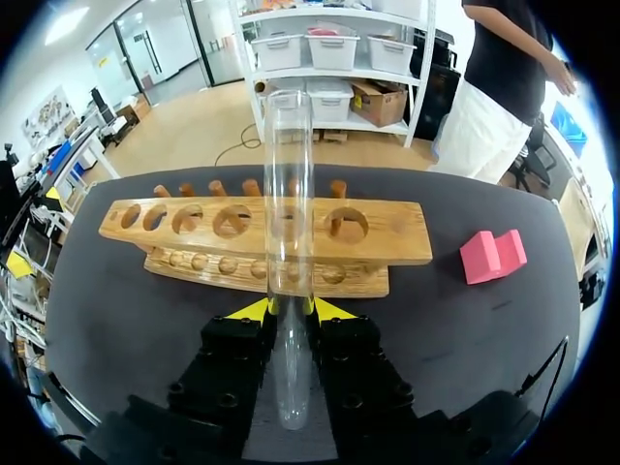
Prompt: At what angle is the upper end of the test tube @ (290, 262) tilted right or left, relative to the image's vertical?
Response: left by 1 deg

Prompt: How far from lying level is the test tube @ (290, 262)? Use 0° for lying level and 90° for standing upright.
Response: 27 deg

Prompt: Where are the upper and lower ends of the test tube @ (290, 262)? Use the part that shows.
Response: (289, 91) and (295, 429)

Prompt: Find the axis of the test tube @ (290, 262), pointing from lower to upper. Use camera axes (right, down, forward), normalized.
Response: [-0.02, -1.00, 0.05]

